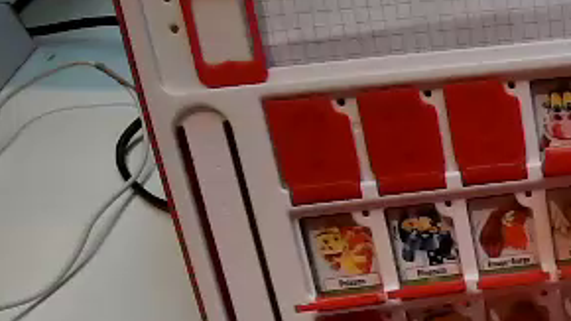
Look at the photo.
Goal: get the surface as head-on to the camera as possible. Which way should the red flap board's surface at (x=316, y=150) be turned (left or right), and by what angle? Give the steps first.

Normal (right, down, forward): x=-0.25, y=-0.08, z=-0.96
Result: turn it 12° right

